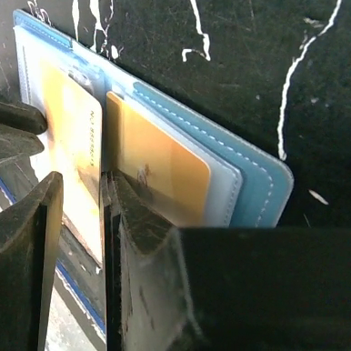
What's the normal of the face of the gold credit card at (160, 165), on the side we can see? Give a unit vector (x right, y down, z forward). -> (-0.72, 0.34, -0.60)
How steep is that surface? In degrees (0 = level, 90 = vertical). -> 4°
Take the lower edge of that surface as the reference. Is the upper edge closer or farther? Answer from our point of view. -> closer
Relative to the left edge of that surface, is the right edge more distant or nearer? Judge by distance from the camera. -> nearer
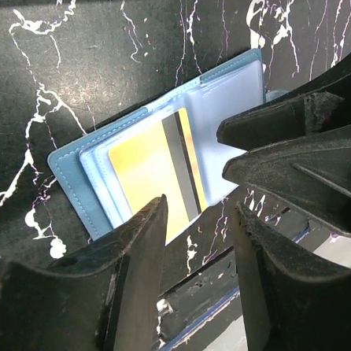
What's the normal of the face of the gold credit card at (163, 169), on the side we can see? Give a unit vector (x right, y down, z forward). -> (0.62, 0.39, -0.68)
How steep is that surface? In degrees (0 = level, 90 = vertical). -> 1°
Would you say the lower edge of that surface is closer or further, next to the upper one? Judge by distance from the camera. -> further
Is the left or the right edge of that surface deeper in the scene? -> the right edge
